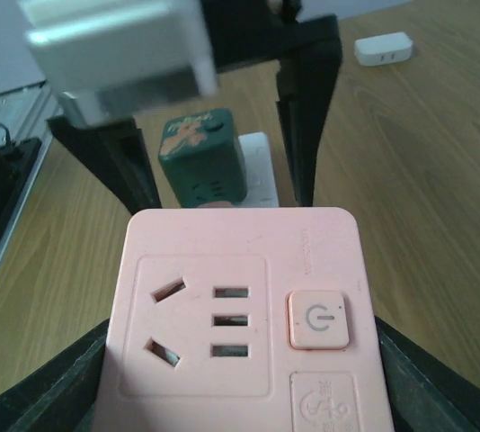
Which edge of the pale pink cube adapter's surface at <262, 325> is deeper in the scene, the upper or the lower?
upper
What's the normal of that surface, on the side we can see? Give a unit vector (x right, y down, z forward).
(-0.01, -0.49, -0.87)
